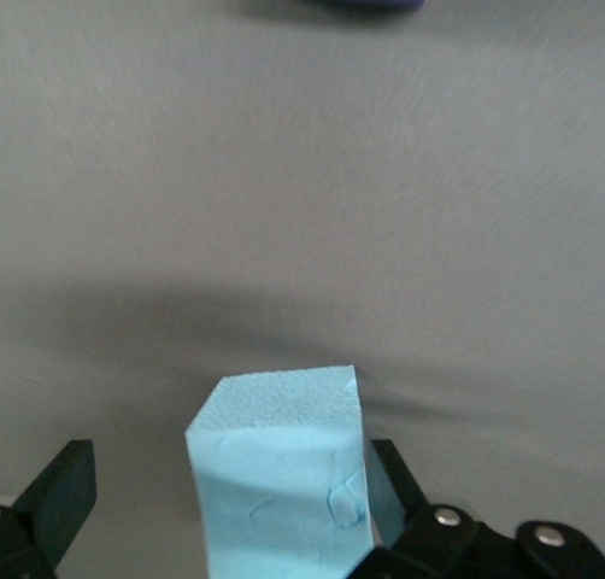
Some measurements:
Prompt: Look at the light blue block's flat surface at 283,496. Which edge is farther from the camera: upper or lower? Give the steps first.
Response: Normal (right, down, forward): x=0.01, y=0.09, z=-1.00
Result: Lower

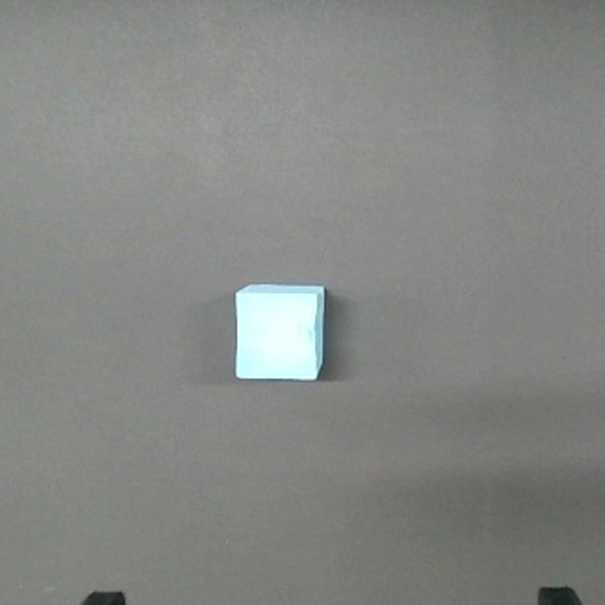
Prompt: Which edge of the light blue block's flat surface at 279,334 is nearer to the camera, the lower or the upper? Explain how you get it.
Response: Normal (right, down, forward): x=-0.12, y=0.10, z=-0.99
Result: Upper

